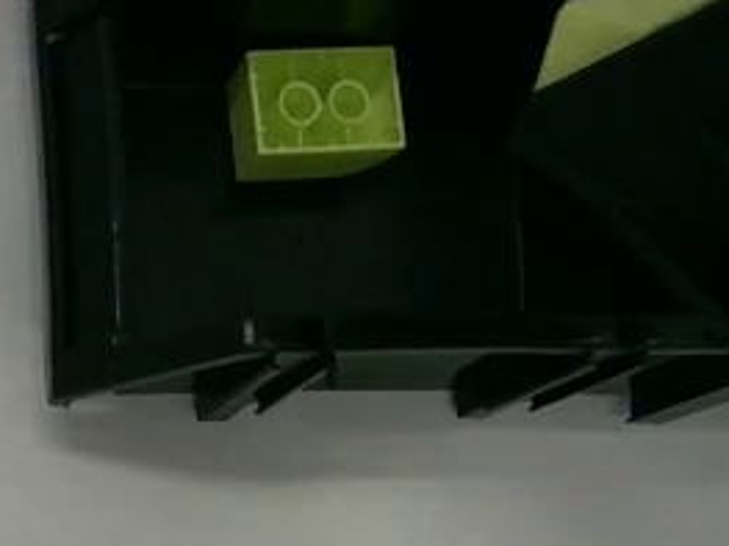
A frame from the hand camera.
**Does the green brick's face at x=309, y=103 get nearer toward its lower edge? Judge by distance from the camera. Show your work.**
Normal (right, down, forward): x=0.44, y=-0.29, z=-0.85
Result: yep

